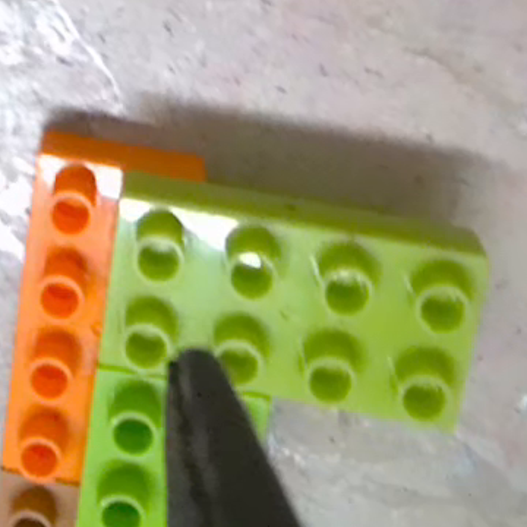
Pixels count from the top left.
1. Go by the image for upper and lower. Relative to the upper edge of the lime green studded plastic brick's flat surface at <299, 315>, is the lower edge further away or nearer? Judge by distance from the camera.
Further away.
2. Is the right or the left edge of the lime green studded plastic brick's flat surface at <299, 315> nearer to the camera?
Left.
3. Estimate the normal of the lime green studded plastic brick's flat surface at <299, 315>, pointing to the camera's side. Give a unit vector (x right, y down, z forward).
x=0.09, y=0.50, z=-0.86
